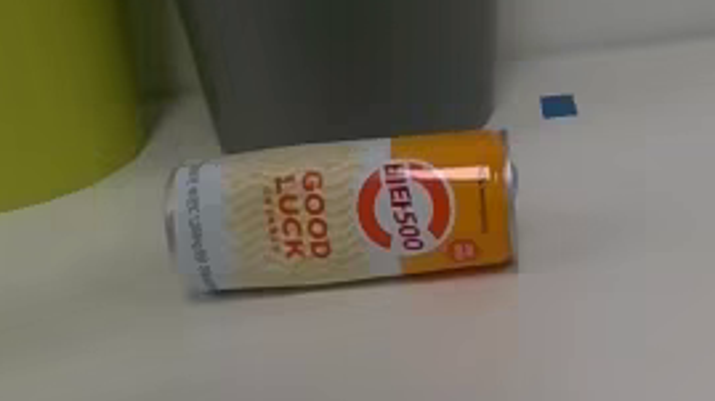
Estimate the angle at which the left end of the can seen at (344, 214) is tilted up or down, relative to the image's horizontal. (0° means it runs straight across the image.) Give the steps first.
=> Ends: left (168, 238); right (516, 190)
Result: 8 deg down
